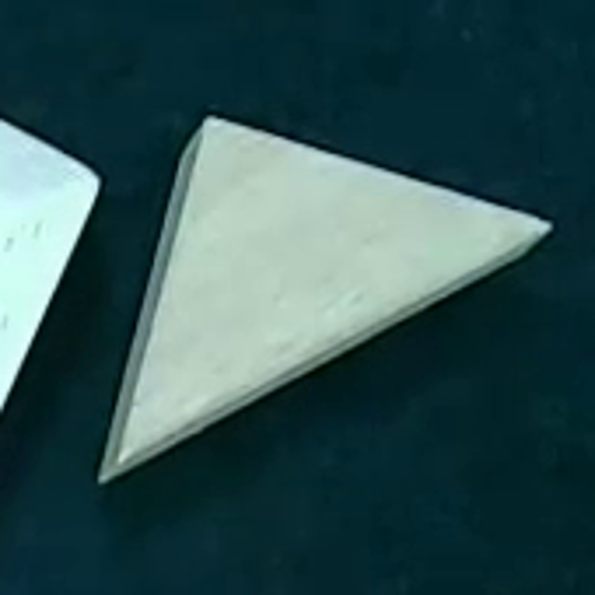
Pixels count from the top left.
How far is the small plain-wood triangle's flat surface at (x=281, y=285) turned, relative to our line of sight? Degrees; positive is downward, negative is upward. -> -18
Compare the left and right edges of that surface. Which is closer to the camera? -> left
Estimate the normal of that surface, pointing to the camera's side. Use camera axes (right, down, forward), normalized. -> [0.30, -0.29, -0.91]
